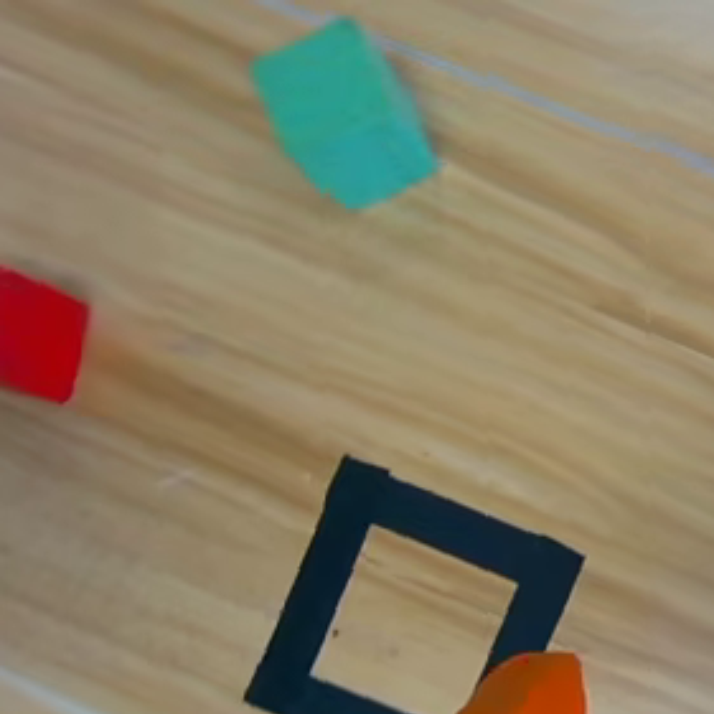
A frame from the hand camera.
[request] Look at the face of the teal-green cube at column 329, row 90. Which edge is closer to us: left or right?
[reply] Right
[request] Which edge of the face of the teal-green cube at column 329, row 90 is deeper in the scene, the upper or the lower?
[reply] Upper
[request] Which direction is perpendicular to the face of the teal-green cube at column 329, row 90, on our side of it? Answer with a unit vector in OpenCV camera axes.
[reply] (-0.43, -0.24, -0.87)
